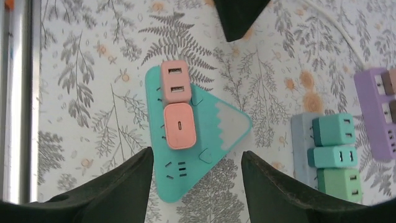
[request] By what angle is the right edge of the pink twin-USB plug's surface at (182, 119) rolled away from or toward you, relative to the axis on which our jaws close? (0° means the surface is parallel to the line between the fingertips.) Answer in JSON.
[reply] {"direction": "away", "degrees": 10}
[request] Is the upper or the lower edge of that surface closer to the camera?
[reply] Lower
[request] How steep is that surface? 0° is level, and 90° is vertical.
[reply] 11 deg
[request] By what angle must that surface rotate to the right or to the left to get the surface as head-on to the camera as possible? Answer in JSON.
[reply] {"turn": "left", "degrees": 6}
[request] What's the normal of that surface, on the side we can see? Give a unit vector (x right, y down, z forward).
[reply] [0.16, -0.19, -0.97]
